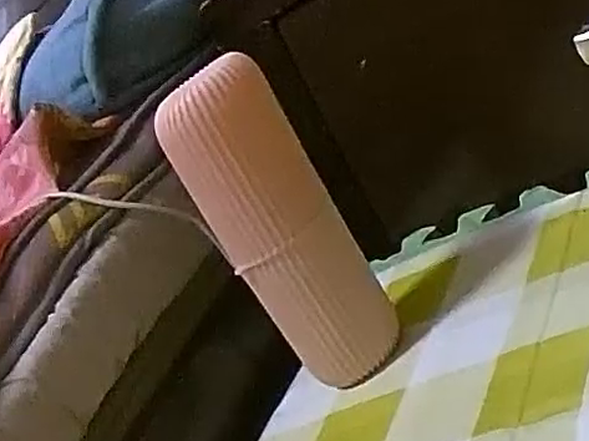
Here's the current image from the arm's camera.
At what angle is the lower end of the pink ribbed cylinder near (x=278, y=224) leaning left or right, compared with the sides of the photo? 28° right
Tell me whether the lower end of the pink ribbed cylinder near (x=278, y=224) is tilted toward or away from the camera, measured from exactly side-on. Away
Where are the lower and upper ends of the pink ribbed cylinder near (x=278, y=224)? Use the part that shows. (x=365, y=378) and (x=203, y=68)
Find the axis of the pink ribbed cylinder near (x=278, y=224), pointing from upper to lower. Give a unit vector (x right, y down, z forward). (0.49, 0.82, 0.29)
